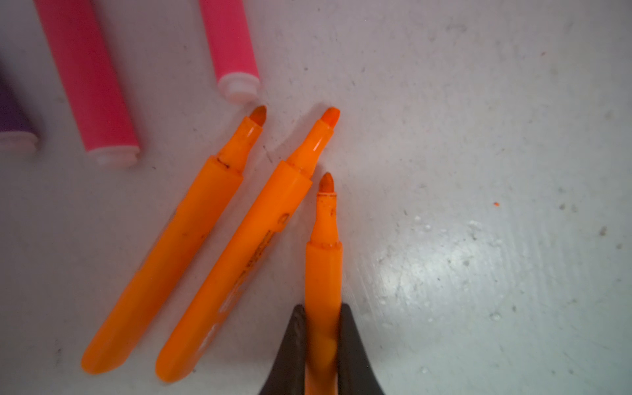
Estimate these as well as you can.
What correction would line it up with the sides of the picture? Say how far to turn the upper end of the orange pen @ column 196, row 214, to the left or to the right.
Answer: Turn it left by 32°
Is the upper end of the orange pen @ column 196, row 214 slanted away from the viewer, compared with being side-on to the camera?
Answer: No
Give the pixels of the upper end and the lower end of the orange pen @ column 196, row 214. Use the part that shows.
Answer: column 264, row 106 and column 95, row 374
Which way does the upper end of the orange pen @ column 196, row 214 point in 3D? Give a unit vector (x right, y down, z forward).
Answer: x=0.59, y=-0.80, z=-0.11
